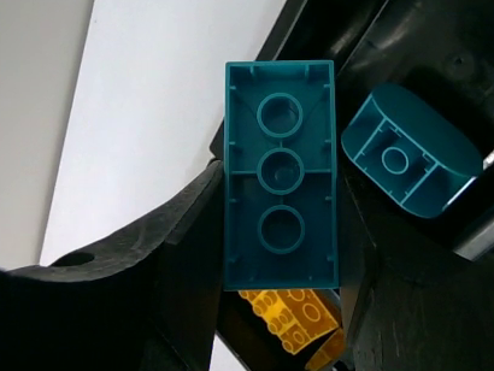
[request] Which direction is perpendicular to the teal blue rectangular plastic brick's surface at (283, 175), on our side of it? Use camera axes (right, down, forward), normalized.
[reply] x=-0.11, y=-0.12, z=-0.99
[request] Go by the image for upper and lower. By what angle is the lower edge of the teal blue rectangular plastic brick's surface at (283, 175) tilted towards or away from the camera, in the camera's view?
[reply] 8 degrees towards
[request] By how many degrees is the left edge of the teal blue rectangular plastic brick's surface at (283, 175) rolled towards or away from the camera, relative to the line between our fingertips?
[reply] 0 degrees
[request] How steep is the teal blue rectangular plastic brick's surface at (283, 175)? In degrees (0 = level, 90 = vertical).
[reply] 47 degrees
